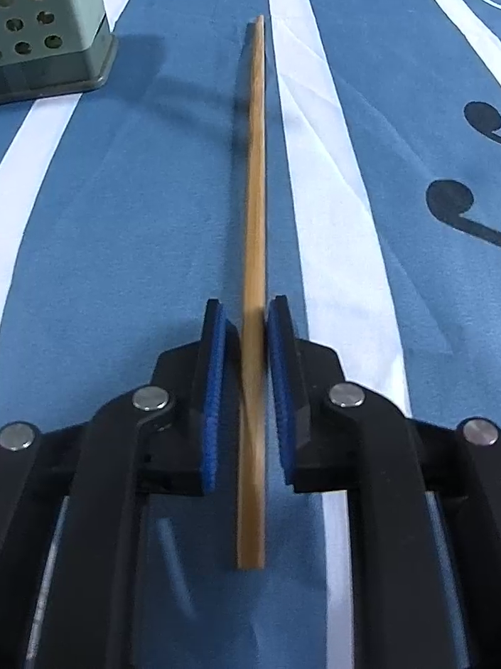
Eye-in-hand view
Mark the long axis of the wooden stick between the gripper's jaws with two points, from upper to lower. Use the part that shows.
[257, 15] and [248, 569]

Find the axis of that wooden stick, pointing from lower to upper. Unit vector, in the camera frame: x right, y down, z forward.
x=0.02, y=-0.91, z=0.41

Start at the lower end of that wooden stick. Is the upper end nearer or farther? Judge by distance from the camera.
Farther

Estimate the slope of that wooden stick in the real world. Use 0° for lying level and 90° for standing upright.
1 degree

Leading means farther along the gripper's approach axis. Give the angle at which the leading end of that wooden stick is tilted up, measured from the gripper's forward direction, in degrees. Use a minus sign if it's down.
35

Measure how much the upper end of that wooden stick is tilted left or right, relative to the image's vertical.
Right by 1 degree

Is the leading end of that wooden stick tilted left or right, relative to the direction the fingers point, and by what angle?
Right by 2 degrees

